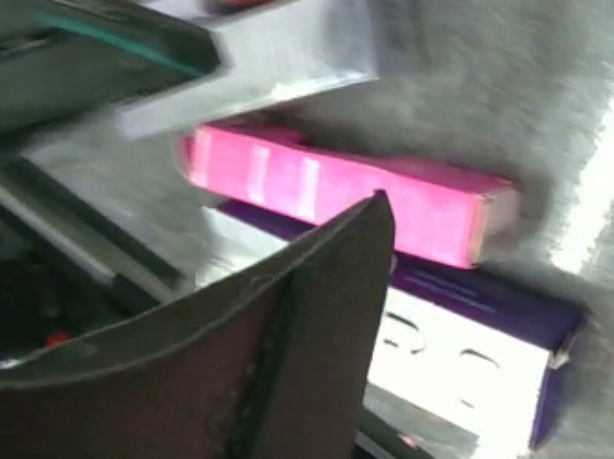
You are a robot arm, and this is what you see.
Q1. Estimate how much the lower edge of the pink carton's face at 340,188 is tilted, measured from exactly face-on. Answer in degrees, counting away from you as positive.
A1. 7

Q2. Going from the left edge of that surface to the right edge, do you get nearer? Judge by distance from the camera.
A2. Yes

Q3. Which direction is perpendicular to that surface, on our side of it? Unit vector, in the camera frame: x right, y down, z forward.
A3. [-0.68, 0.13, -0.72]

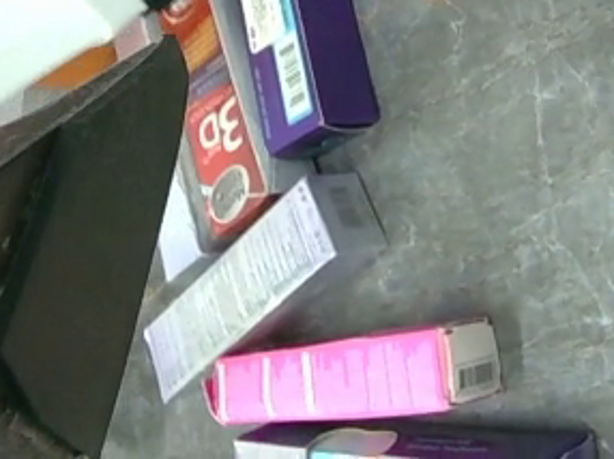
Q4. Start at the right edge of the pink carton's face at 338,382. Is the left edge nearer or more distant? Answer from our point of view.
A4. More distant

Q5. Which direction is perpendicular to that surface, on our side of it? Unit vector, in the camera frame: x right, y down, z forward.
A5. [-0.75, 0.02, -0.66]

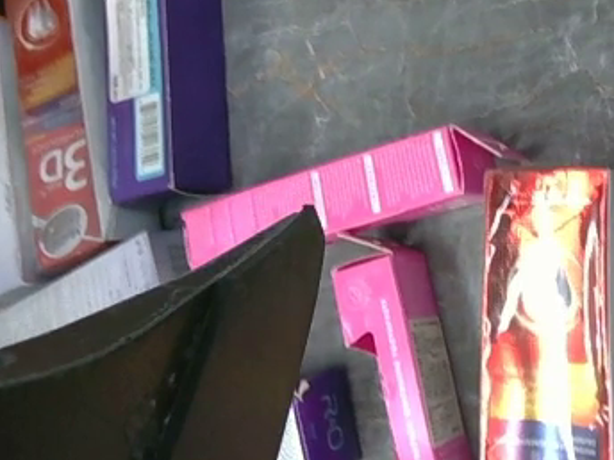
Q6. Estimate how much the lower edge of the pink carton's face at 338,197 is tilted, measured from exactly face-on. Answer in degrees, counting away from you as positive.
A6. -2

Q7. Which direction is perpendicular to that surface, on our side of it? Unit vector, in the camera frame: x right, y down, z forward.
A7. [-0.62, 0.00, -0.78]

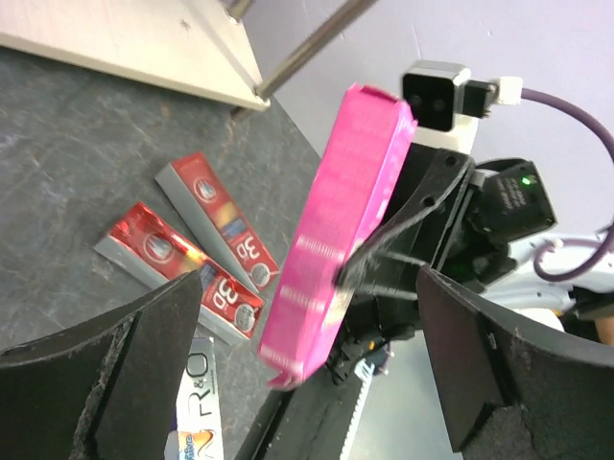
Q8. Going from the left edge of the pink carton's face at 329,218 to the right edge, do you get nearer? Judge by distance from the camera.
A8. Yes

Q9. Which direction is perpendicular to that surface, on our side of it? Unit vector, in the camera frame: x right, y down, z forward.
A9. [-0.28, 0.05, -0.96]

